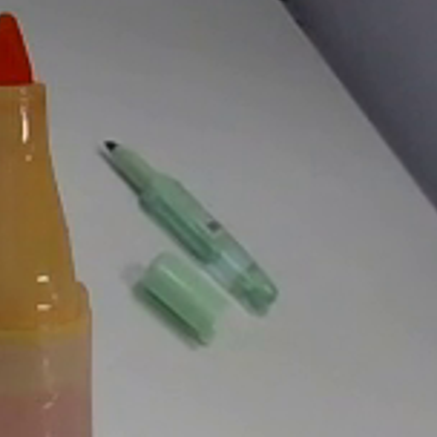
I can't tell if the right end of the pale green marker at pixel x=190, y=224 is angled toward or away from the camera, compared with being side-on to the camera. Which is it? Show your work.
Ends: right x=272, y=304; left x=104, y=142
Axis, left to right (right, down, forward): x=0.72, y=0.68, z=-0.15
Result: Toward
